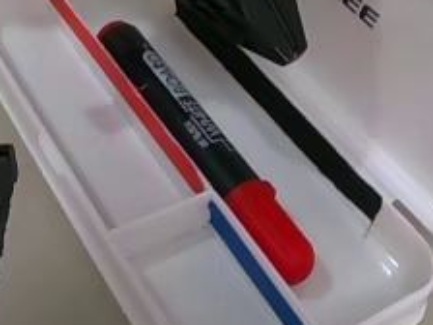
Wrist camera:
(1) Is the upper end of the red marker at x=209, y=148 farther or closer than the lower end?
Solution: farther
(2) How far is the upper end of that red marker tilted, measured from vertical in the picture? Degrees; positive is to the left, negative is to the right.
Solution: 39
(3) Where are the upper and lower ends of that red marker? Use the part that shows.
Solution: x=109, y=23 and x=310, y=274
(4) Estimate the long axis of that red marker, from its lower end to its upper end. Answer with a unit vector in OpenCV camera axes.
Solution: x=-0.54, y=-0.68, z=0.49
